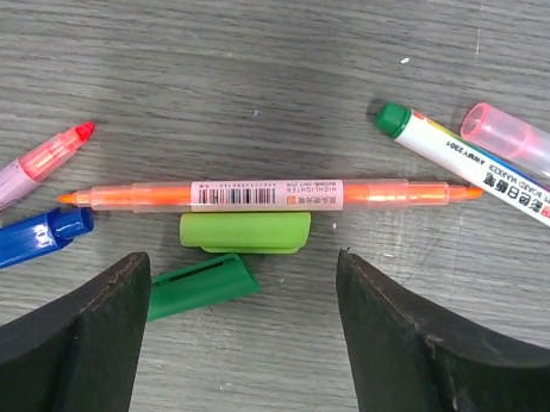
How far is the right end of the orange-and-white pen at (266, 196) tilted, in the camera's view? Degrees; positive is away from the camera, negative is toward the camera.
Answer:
1
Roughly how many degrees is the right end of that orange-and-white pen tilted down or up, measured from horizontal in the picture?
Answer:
1° up
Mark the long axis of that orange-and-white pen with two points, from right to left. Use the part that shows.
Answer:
(481, 192) and (58, 199)
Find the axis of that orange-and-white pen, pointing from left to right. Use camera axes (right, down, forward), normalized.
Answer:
(1.00, -0.02, 0.03)
